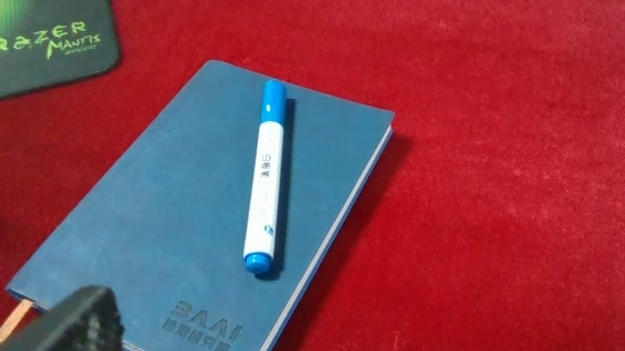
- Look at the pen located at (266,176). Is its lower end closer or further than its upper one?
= Closer
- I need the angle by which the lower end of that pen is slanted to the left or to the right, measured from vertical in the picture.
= Left by 6°
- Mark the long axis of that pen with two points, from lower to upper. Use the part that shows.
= (255,273) and (276,80)
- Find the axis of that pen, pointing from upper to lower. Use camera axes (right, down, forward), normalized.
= x=-0.04, y=0.78, z=-0.63
